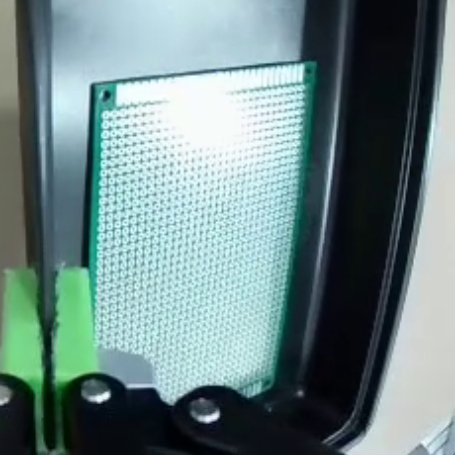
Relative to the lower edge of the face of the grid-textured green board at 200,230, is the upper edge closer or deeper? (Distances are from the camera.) closer
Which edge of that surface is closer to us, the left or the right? left
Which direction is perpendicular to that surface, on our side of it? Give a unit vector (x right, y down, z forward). x=0.63, y=0.41, z=-0.66
